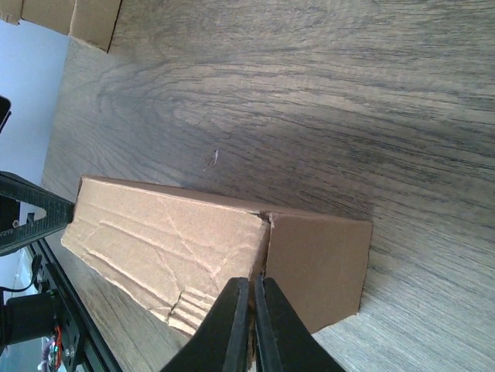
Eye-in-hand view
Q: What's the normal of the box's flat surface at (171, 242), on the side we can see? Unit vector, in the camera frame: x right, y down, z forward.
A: (-0.64, -0.28, -0.71)
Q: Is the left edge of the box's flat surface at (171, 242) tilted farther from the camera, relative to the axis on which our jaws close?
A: Yes
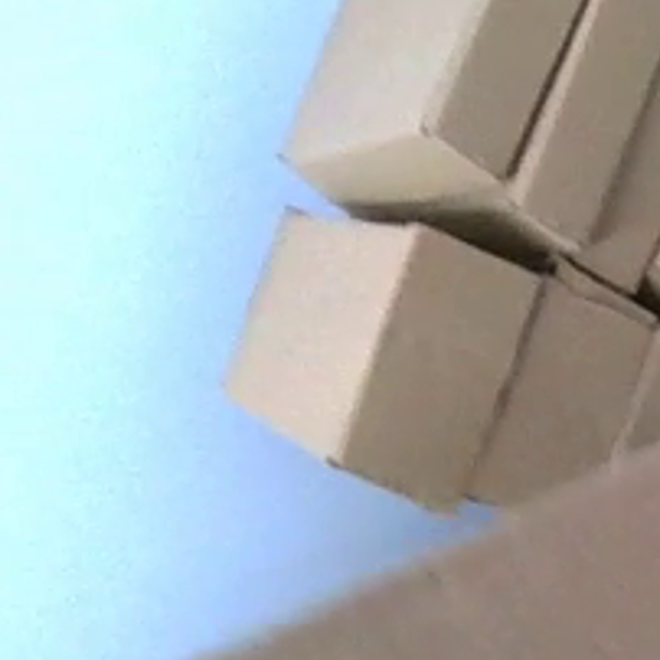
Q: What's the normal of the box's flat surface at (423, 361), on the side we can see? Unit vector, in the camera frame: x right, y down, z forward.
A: (0.31, 0.09, -0.95)
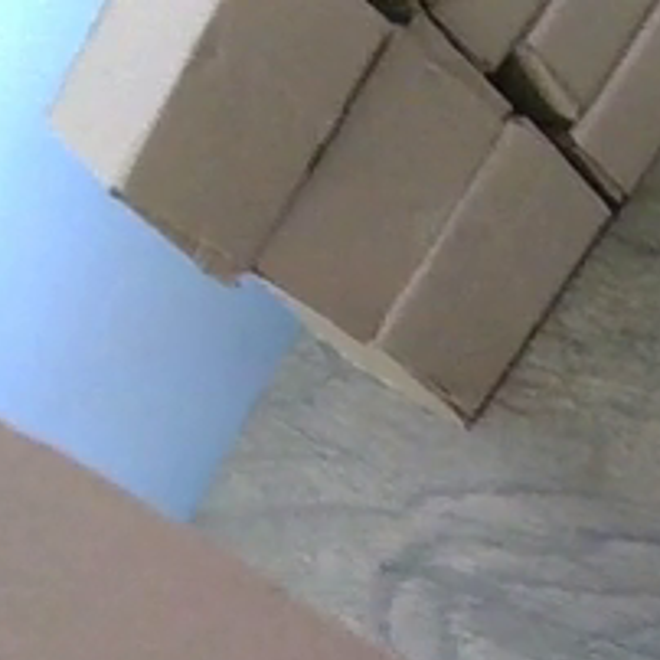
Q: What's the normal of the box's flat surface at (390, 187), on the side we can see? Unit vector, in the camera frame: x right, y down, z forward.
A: (0.30, 0.18, -0.93)
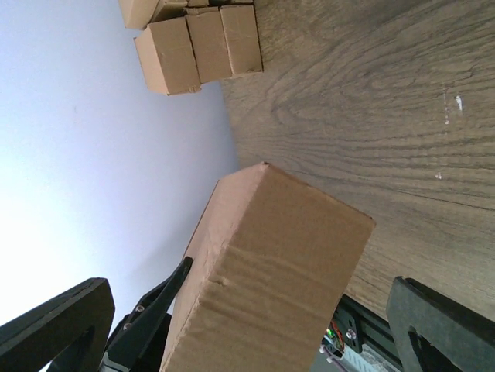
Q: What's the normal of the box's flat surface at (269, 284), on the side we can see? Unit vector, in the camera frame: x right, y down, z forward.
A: (0.15, 0.05, -0.99)
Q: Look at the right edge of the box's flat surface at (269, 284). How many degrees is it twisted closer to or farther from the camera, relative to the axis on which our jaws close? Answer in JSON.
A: {"direction": "farther", "degrees": 9}
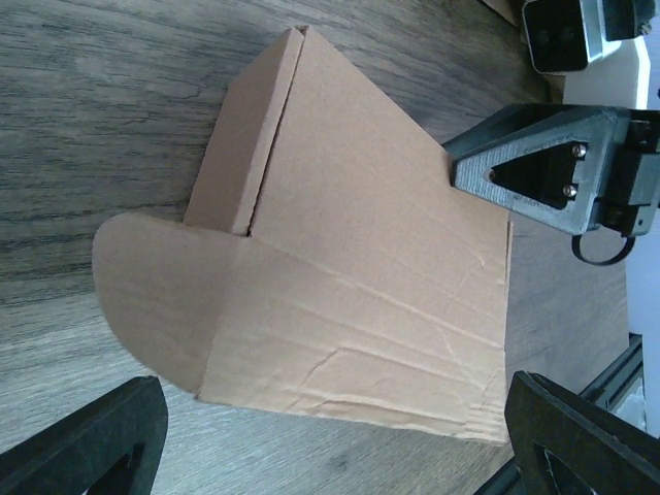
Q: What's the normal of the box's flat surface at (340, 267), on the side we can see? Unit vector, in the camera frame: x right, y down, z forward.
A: (0.67, -0.09, -0.74)
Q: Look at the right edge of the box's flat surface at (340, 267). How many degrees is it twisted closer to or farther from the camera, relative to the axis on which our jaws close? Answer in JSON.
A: {"direction": "farther", "degrees": 43}
